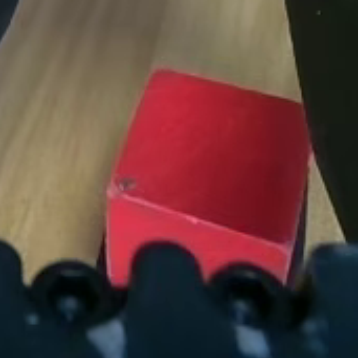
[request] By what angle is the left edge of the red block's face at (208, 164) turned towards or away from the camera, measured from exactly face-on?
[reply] 1 degree away
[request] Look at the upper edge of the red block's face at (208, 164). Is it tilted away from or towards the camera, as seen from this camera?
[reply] away
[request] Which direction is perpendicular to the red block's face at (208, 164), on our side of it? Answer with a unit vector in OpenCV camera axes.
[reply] x=-0.04, y=-0.60, z=-0.80
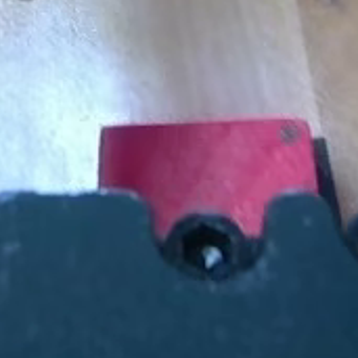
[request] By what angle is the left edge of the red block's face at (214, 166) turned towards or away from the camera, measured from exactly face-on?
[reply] 7 degrees away
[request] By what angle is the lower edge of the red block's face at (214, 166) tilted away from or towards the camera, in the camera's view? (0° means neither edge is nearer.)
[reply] 12 degrees towards
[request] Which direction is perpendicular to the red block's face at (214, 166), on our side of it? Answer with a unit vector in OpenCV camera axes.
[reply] x=-0.15, y=-0.19, z=-0.97
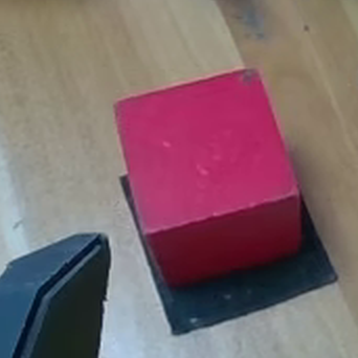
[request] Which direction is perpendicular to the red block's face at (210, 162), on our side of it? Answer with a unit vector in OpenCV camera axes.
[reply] x=-0.11, y=-0.47, z=-0.88
